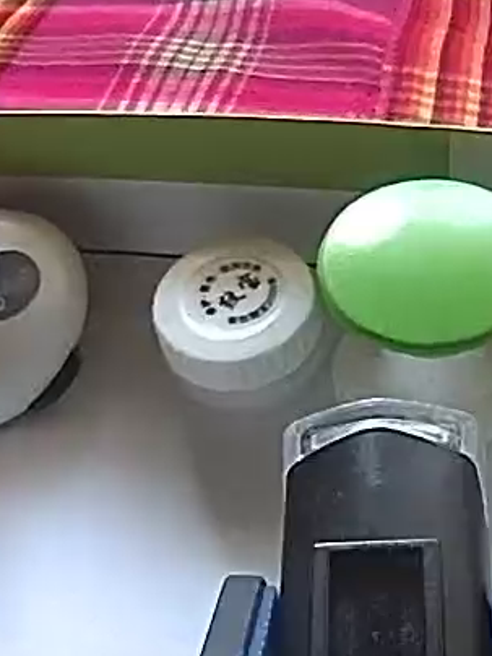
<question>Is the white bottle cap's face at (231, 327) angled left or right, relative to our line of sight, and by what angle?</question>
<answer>12° left</answer>
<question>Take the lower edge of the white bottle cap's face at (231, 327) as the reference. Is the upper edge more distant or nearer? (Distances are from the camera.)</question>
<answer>more distant</answer>
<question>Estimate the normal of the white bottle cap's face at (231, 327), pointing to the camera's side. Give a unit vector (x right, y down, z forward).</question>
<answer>(-0.16, -0.60, -0.78)</answer>
